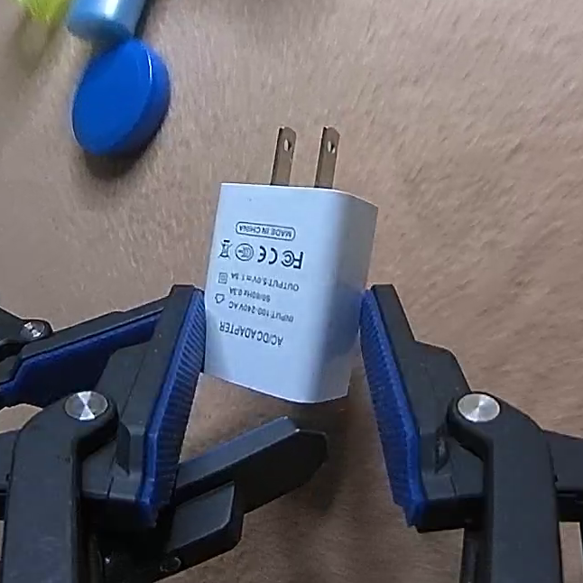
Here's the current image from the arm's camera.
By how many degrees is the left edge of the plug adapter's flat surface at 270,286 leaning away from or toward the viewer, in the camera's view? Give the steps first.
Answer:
Normal (right, down, forward): x=-0.45, y=-0.08, z=-0.89
Result: 29 degrees away
